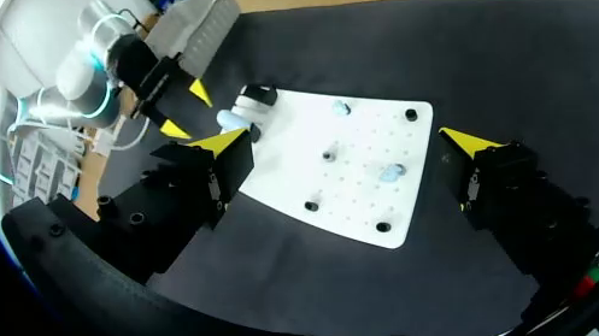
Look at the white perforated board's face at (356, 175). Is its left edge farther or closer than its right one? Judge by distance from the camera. Farther
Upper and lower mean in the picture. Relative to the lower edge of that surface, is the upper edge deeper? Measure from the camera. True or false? True
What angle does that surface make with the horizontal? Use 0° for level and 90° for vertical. 1 degree
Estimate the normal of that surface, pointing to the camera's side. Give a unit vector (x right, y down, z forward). [-0.51, -0.26, -0.82]
